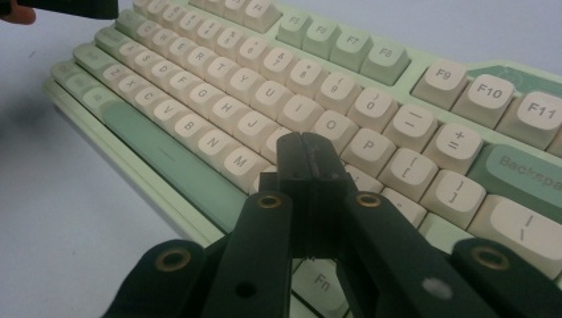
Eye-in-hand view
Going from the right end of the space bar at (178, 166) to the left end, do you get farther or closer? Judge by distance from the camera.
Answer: Farther
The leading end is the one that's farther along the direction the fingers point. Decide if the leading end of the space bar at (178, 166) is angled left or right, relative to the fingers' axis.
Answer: Left
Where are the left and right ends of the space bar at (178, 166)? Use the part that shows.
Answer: (109, 106) and (240, 219)
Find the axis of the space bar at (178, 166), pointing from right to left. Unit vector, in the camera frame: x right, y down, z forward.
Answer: (-0.75, -0.50, 0.42)
